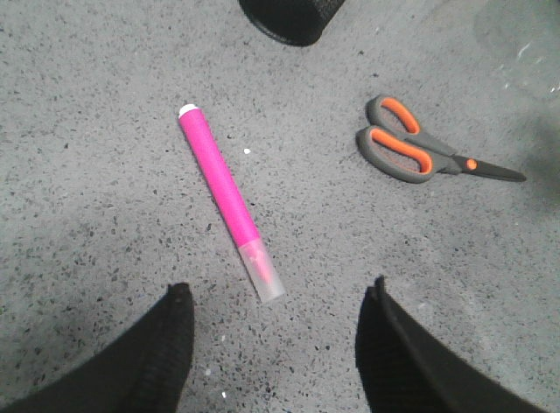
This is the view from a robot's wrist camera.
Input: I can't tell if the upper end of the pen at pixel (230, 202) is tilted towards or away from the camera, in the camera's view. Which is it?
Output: away
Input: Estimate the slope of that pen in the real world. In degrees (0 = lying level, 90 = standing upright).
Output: 1°
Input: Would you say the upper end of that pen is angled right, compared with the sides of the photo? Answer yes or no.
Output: no
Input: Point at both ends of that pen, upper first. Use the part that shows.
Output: (186, 104) and (274, 298)
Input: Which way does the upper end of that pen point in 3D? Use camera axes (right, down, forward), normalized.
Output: [-0.43, -0.89, 0.18]
